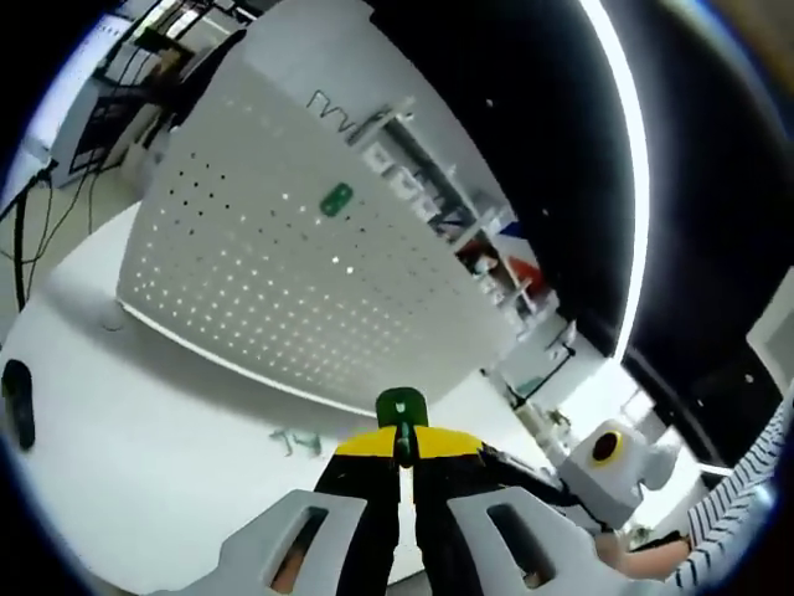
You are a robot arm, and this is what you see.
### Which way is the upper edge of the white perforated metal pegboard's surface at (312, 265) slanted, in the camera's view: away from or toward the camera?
Toward the camera.

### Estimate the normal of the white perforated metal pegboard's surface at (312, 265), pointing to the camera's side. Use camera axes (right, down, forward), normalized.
[0.33, 0.54, -0.77]

